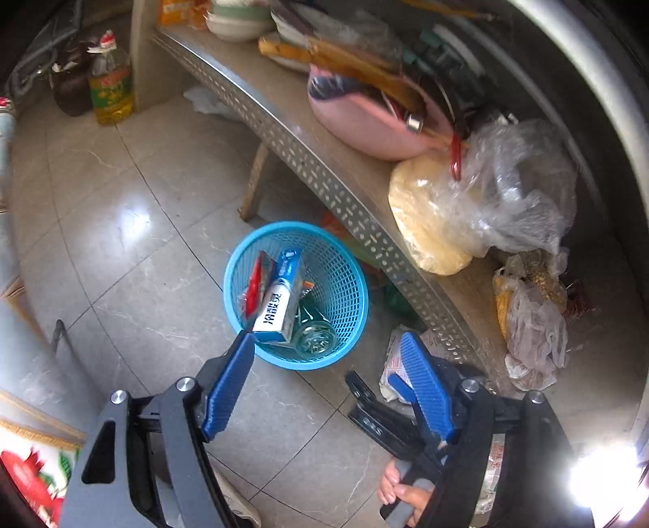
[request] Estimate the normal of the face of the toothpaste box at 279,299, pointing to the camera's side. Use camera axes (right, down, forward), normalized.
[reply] (-0.08, -0.74, -0.67)
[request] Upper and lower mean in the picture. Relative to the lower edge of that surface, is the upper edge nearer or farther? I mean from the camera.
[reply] farther
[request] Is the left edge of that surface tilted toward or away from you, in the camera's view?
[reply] away
